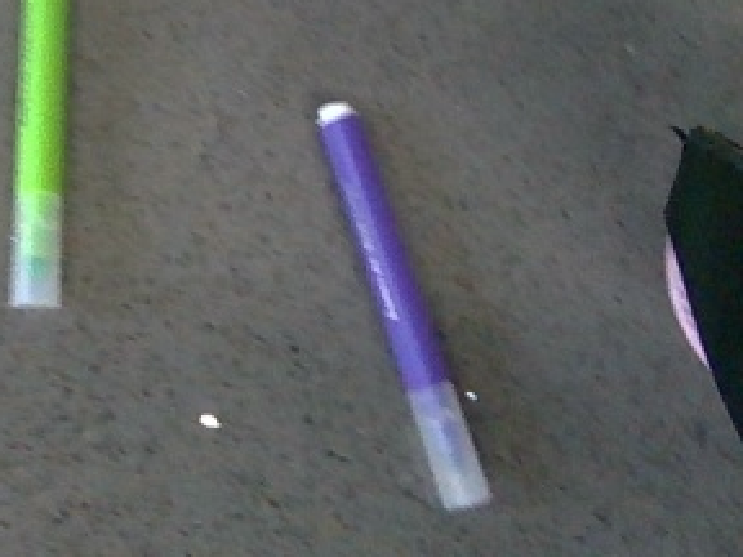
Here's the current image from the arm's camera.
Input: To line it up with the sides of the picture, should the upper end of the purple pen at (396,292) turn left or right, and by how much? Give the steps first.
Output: Ends: upper (331,103); lower (469,507)
Result: Turn it 19° right.
